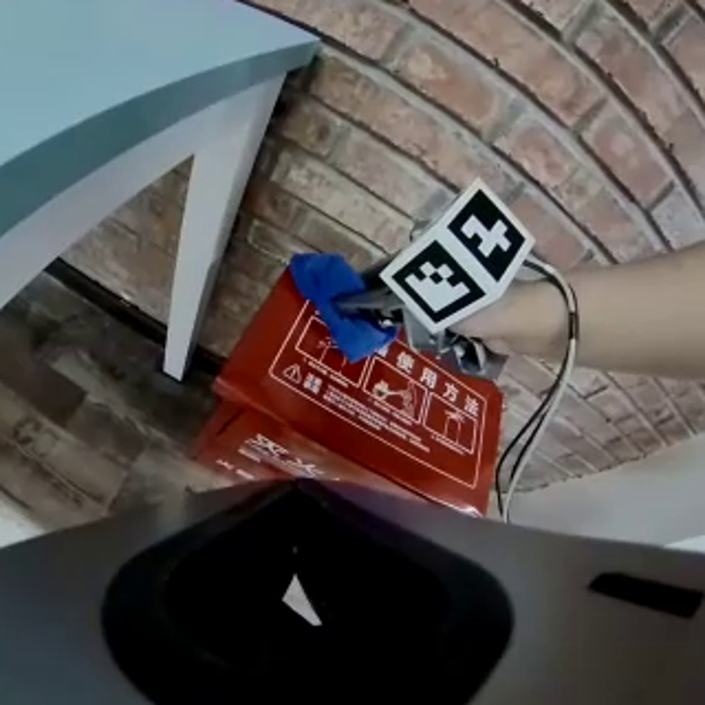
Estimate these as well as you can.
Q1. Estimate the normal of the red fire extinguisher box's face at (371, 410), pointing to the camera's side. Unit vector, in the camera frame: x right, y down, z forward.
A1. x=0.48, y=-0.35, z=-0.80

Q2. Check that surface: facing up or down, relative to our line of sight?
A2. Up.

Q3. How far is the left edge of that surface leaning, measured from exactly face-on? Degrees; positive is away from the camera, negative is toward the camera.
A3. -33

